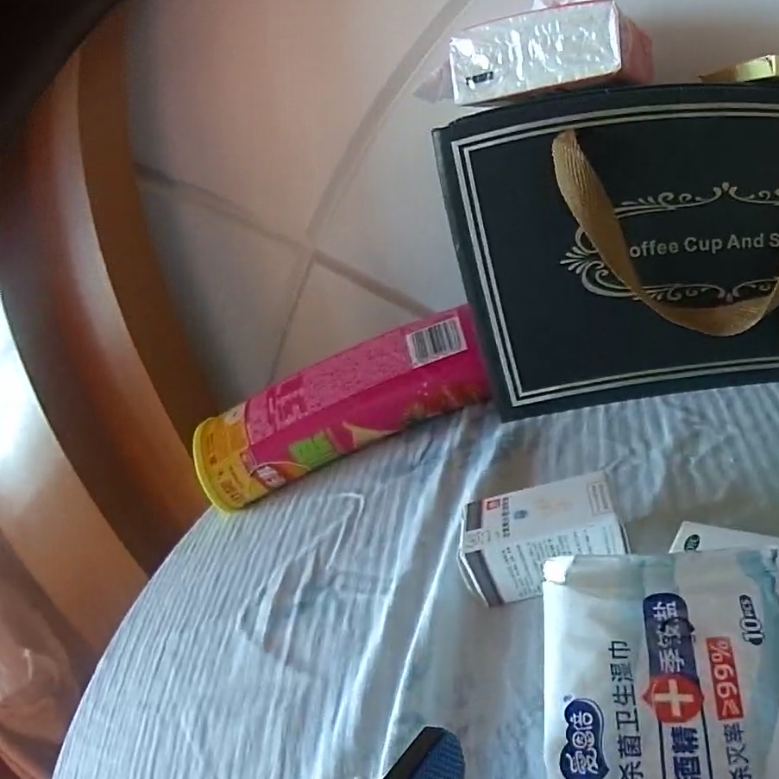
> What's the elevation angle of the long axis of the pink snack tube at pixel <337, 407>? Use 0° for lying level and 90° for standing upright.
1 degree.
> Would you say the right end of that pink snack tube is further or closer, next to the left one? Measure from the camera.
Closer.
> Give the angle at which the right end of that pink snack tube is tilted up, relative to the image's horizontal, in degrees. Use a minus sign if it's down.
27
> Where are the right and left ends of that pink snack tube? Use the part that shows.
<481, 344> and <202, 486>
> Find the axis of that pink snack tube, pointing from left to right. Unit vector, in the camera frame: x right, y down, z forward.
(0.92, -0.37, -0.13)
